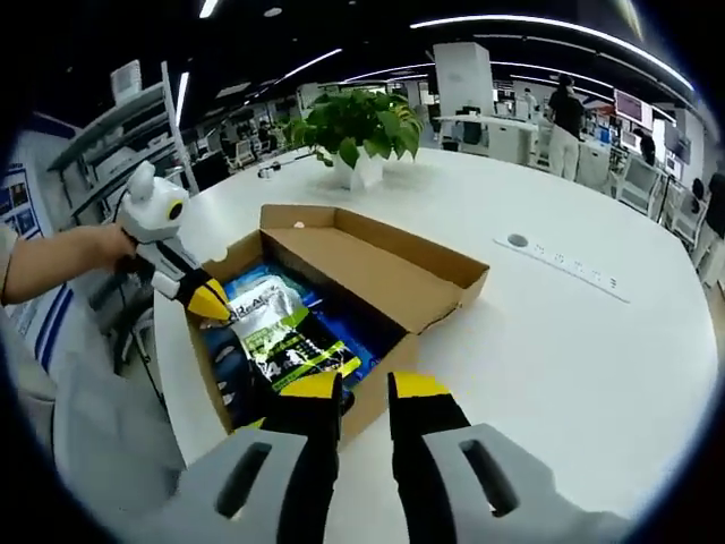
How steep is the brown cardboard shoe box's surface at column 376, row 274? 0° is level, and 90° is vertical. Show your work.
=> Normal (right, down, forward): [0.20, -0.91, -0.35]
Up: [-0.15, -0.76, -0.63]
Result: 28°.
